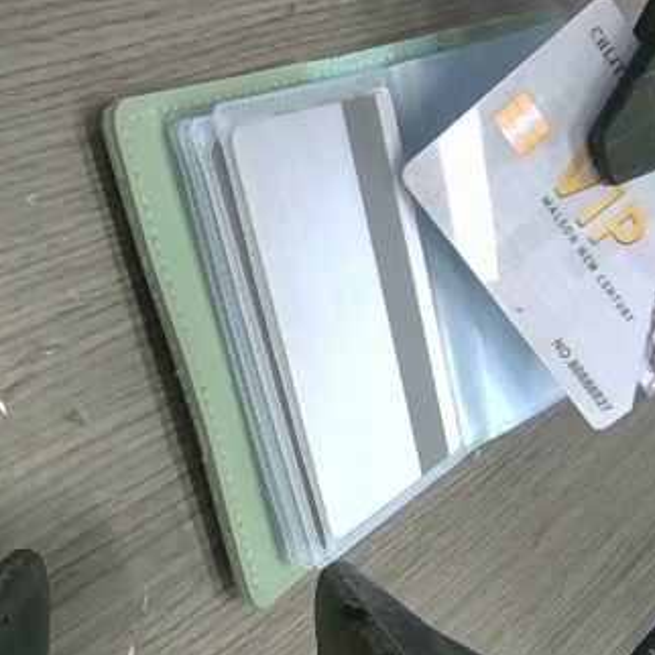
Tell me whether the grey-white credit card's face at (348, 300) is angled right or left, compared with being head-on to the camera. Right.
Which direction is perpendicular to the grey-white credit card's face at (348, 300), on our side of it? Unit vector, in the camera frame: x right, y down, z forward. (0.74, -0.09, -0.66)
